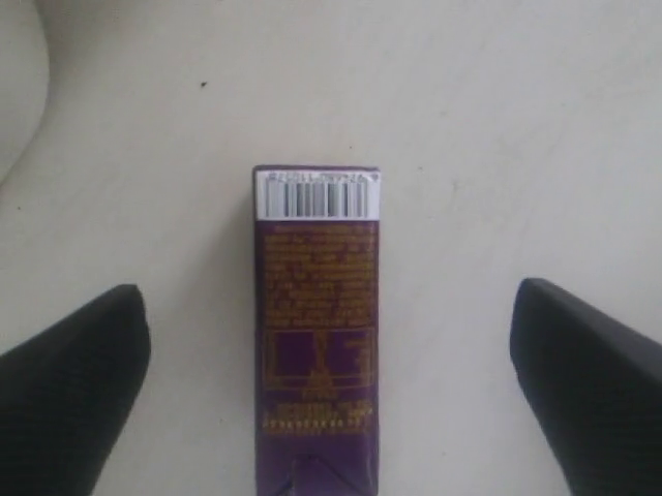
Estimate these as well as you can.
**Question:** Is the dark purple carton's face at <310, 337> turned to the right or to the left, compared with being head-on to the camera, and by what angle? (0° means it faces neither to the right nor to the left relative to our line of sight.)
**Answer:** 2° to the right.

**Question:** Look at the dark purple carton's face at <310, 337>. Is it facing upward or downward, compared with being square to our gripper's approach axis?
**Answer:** Upward.

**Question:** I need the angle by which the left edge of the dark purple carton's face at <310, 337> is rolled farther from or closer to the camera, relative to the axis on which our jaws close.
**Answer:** 4° closer to the camera.

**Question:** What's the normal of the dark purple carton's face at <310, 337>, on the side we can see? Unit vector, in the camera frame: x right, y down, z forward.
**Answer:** (0.07, 0.06, -1.00)

